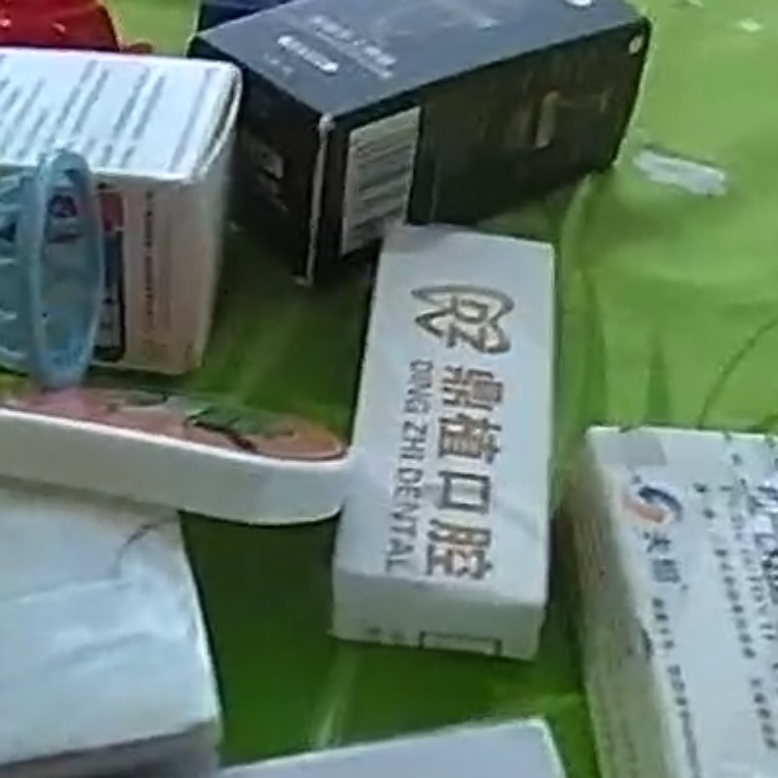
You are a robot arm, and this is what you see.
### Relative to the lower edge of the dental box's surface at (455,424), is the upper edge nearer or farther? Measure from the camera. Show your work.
Normal (right, down, forward): x=0.07, y=-0.69, z=-0.72
Result: Farther

